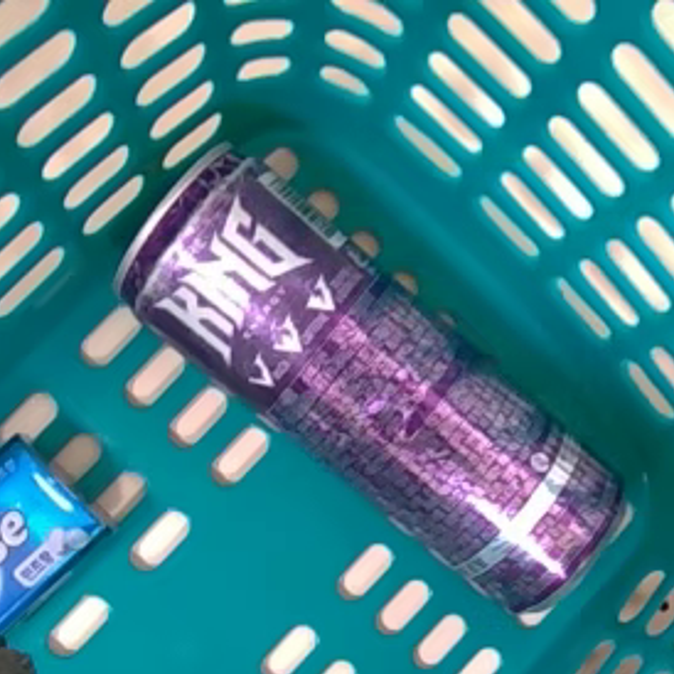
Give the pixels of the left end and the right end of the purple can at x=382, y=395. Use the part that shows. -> x=157, y=206 and x=587, y=568
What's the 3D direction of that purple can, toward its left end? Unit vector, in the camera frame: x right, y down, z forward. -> (-0.77, -0.64, -0.04)
